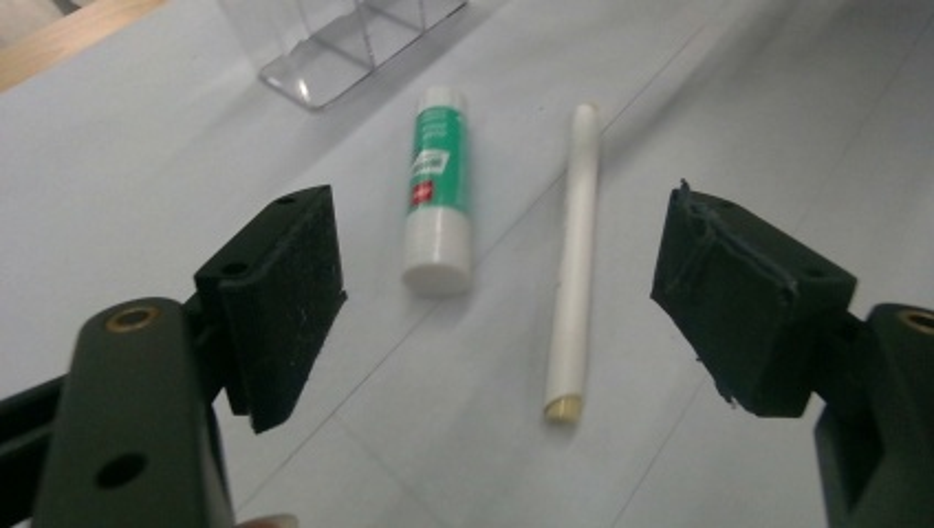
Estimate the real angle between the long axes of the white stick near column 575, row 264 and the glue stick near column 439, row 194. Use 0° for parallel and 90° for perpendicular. 11°
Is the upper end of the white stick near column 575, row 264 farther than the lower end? Yes
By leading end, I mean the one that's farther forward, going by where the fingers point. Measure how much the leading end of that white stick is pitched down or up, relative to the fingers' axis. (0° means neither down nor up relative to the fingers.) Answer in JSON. {"direction": "up", "degrees": 42}
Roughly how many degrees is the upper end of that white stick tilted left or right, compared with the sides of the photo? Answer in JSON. {"direction": "right", "degrees": 4}
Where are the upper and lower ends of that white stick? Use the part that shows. column 587, row 104 and column 562, row 422
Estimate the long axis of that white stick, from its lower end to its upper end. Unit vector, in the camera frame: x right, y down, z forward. [0.18, -0.85, 0.50]
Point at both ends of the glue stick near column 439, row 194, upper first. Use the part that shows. column 441, row 86 and column 437, row 296
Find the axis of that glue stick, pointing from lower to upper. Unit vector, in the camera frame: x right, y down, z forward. [-0.01, -0.87, 0.50]
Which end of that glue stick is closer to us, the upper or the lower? Lower
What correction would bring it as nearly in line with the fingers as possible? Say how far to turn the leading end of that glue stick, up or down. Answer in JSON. {"turn": "down", "degrees": 43}
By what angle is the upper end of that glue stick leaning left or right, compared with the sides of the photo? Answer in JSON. {"direction": "right", "degrees": 1}
